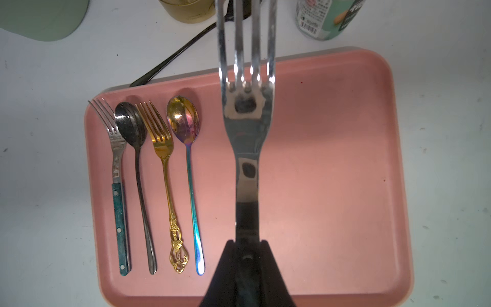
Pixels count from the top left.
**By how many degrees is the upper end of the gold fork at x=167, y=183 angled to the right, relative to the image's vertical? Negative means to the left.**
-9

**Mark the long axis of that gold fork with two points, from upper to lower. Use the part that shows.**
x=154, y=100 and x=181, y=272

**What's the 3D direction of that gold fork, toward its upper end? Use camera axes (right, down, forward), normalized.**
[-0.16, -0.99, -0.02]

